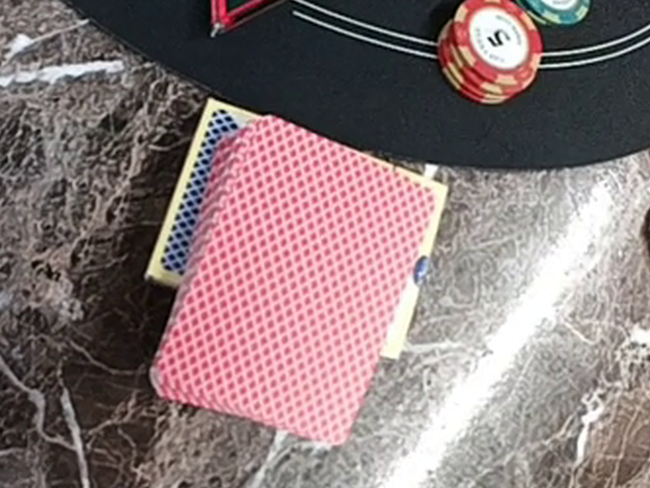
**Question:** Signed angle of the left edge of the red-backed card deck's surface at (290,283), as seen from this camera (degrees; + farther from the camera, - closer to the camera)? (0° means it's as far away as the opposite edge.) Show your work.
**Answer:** Normal (right, down, forward): (0.22, -0.11, -0.97)
Result: -10

